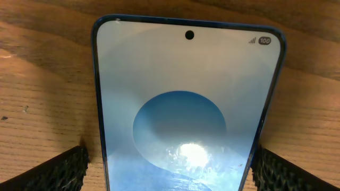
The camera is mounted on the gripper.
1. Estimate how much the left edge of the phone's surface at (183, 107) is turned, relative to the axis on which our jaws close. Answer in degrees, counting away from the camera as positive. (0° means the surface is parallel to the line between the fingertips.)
0
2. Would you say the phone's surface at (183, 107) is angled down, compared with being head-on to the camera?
yes
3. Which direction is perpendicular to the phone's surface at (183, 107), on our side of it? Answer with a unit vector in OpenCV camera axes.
[-0.01, 0.36, -0.93]
